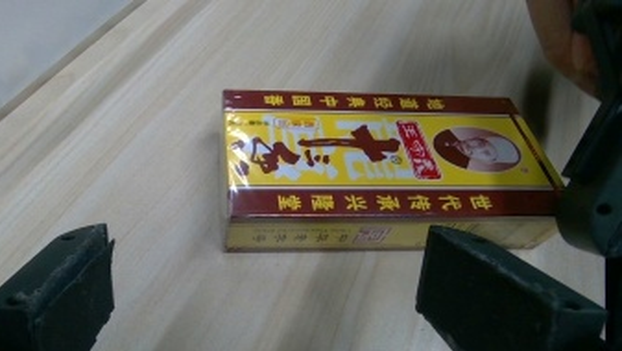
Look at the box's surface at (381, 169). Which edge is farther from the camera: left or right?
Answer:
right
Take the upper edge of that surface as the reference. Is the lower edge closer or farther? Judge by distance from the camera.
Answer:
closer
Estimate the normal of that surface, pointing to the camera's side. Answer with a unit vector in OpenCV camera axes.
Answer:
[0.22, -0.61, -0.76]
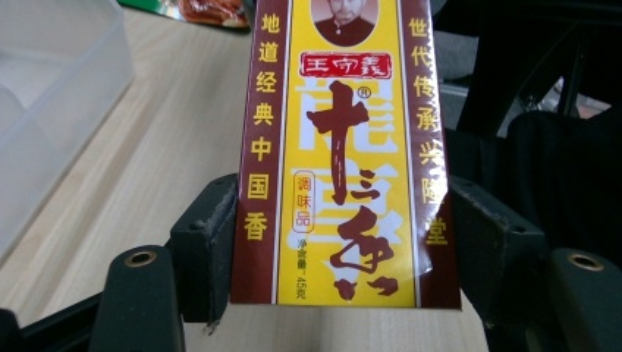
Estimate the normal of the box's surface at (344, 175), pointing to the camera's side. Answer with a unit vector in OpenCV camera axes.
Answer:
[-0.01, -0.32, -0.95]
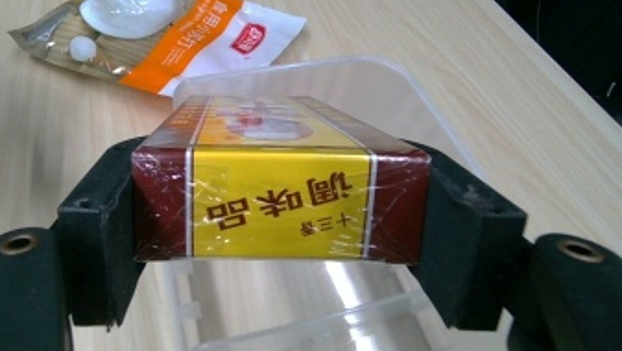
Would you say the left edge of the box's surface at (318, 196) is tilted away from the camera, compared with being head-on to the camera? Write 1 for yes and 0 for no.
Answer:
0
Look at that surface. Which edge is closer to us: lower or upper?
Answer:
upper
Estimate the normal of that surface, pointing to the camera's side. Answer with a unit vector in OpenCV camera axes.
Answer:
[0.22, 0.32, -0.92]
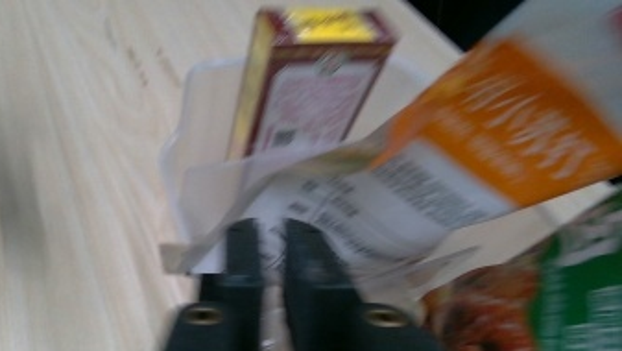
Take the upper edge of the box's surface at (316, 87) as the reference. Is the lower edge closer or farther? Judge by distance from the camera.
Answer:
farther
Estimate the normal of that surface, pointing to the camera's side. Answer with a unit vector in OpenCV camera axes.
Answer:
[0.43, 0.74, -0.53]
